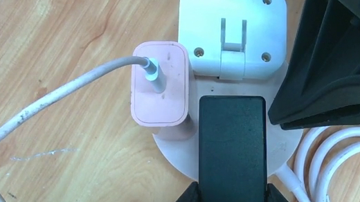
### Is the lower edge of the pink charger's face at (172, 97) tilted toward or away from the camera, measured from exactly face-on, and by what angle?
Toward by 15°

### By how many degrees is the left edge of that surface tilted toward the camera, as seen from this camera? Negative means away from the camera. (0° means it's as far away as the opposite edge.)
-5

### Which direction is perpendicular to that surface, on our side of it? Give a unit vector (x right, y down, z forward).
(-0.06, -0.25, -0.97)

